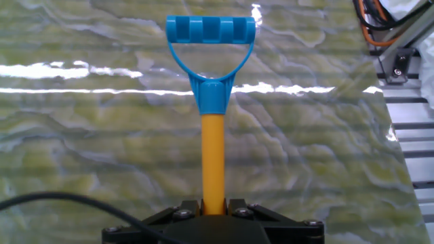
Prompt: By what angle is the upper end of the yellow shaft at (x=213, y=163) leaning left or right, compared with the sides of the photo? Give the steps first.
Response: Ends: upper (x=212, y=114); lower (x=215, y=214)
Result: 2 deg left

